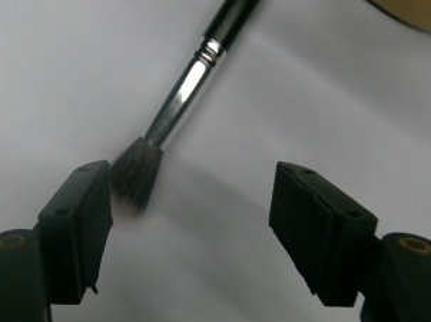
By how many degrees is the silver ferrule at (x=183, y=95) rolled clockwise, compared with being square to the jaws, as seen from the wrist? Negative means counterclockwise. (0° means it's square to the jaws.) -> 35
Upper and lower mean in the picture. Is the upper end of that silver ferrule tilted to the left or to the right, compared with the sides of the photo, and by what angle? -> 34 deg to the right
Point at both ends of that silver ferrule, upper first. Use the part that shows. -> (x=218, y=43) and (x=151, y=142)
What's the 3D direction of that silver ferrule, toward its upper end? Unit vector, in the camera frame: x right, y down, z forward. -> x=0.58, y=-0.82, z=0.00
